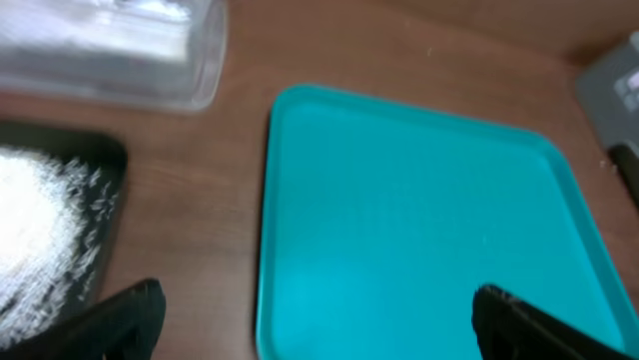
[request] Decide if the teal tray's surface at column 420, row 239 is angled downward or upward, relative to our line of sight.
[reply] up
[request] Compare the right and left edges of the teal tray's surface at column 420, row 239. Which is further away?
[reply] right
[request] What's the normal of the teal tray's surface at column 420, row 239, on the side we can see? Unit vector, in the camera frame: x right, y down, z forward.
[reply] [0.29, -0.46, -0.84]
